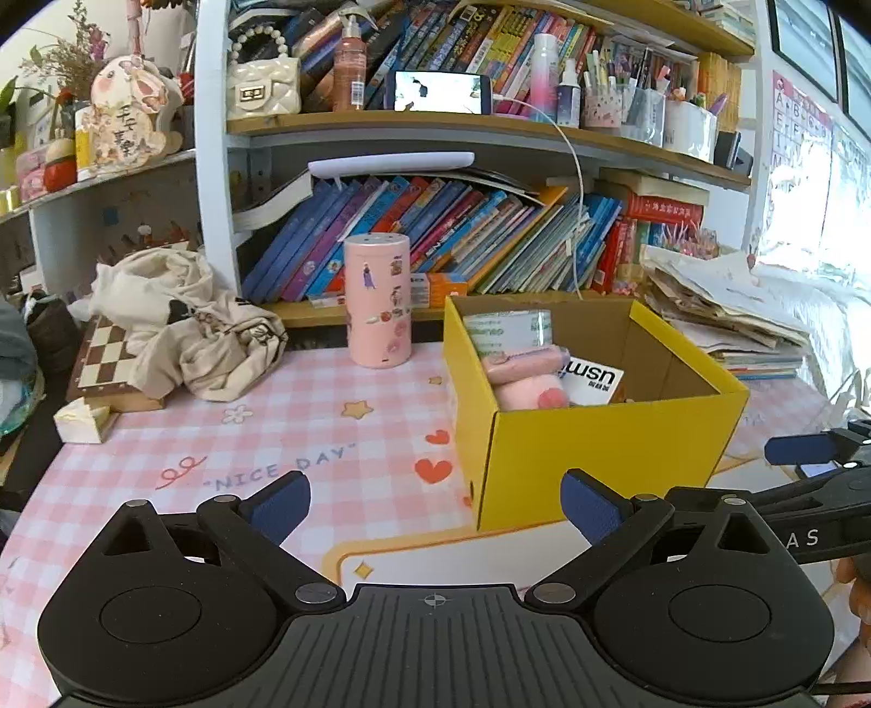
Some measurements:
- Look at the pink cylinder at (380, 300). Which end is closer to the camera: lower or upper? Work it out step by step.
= Ends: upper (377, 233); lower (385, 367)
Axis, lower to upper (right, down, forward): (-0.01, -0.90, -0.44)
Result: the upper end
